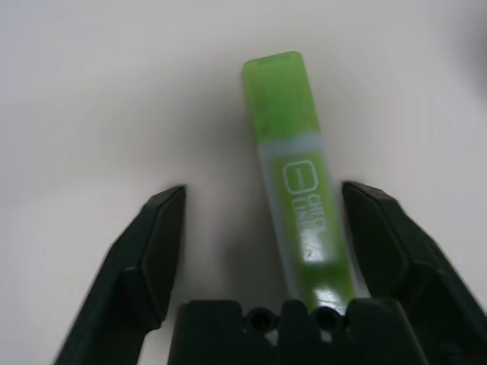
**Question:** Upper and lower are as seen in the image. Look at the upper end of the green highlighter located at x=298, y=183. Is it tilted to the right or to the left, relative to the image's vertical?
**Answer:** left

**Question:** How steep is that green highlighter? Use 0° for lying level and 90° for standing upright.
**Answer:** 2 degrees

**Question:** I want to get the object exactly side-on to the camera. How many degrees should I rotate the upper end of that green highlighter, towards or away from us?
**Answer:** turn it 8 degrees towards us

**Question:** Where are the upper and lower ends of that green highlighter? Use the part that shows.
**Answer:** x=272, y=54 and x=324, y=315

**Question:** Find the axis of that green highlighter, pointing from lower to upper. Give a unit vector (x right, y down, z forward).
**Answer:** x=-0.17, y=-0.97, z=0.15

